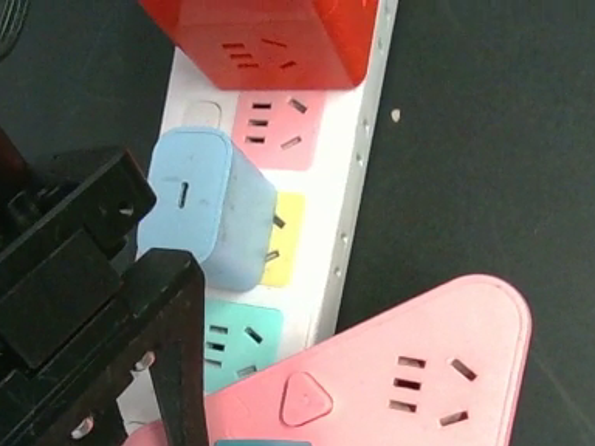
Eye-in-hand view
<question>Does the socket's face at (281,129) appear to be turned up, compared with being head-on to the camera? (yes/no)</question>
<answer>yes</answer>
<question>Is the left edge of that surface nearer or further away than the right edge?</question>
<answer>further away</answer>
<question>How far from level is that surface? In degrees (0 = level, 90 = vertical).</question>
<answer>1 degree</answer>
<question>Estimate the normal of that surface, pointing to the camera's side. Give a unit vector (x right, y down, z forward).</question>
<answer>[-0.27, -0.27, -0.93]</answer>
